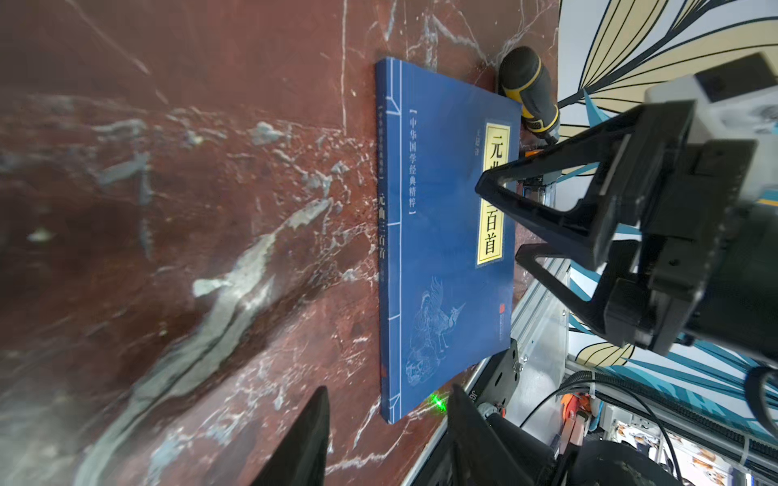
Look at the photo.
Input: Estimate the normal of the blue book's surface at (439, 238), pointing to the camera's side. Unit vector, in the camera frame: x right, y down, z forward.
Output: x=0.64, y=0.18, z=-0.75
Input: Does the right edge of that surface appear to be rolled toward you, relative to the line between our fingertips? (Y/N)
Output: N
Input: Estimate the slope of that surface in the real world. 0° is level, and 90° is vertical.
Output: 3°
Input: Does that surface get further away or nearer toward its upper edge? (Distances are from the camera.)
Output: nearer
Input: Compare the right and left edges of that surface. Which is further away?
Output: the right edge
